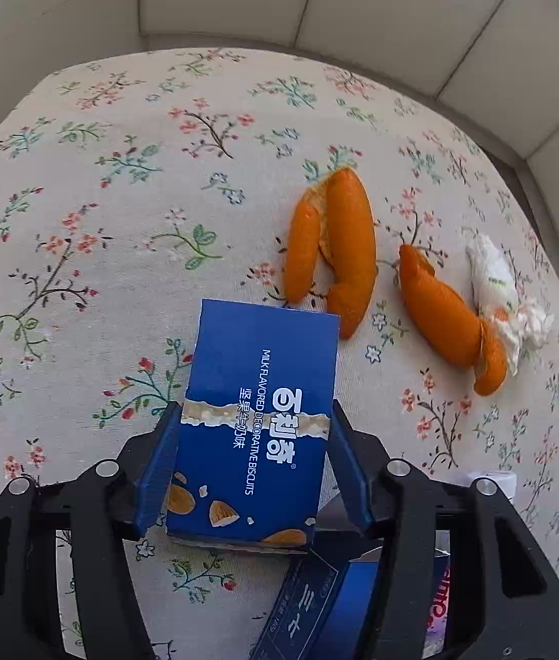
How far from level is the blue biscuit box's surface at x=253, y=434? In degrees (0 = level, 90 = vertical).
9°.

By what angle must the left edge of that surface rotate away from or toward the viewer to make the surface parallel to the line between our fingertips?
0°.

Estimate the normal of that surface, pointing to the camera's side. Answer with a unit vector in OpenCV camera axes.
[0.09, -0.30, -0.95]

